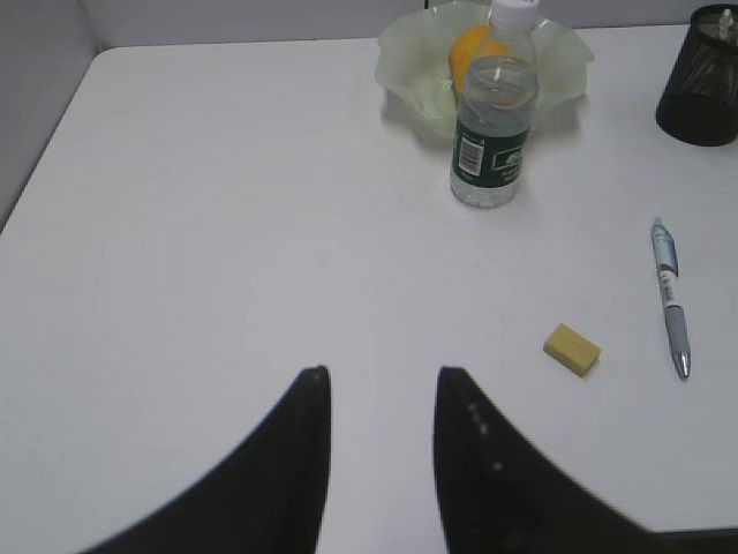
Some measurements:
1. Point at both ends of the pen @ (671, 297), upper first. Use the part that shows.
(659, 218) and (684, 379)
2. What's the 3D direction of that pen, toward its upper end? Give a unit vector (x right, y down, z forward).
(0.21, -0.77, 0.61)
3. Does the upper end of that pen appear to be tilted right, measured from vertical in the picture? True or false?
false
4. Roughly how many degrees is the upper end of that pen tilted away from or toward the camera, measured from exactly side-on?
38 deg away
